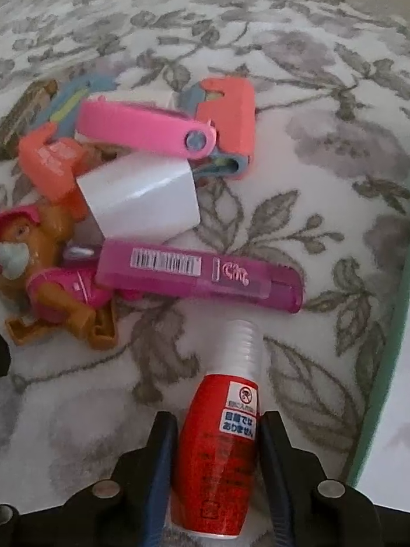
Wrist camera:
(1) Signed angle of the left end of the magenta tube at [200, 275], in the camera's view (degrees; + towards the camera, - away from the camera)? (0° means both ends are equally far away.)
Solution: 7
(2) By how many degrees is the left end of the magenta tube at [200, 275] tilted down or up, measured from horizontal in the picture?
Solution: 8° up
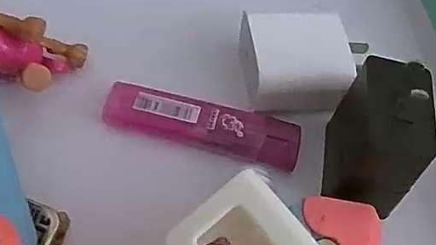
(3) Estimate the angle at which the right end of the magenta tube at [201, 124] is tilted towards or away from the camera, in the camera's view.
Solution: 5° towards
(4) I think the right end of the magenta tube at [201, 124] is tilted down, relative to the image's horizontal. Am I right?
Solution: yes
